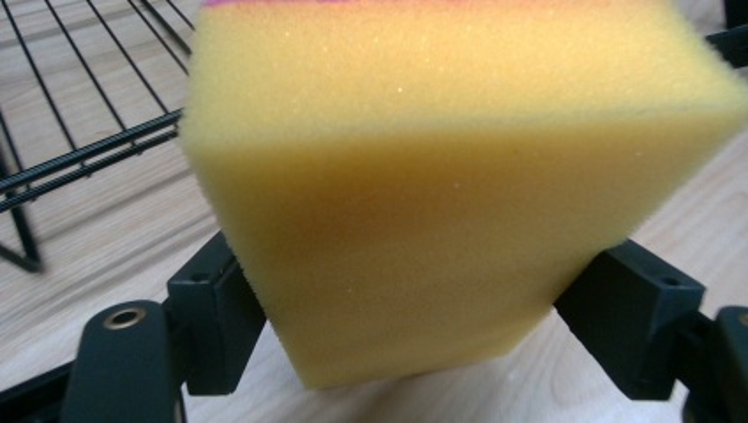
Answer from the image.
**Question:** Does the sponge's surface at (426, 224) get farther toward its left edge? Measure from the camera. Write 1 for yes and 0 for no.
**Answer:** 0

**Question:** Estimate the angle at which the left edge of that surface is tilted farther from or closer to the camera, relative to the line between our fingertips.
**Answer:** Closer by 8°

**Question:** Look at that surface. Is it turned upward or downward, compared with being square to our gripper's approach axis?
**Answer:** Down

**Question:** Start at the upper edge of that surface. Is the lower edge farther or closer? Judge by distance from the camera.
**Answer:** Farther

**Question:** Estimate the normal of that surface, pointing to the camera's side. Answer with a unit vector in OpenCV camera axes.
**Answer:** [0.14, 0.80, -0.58]

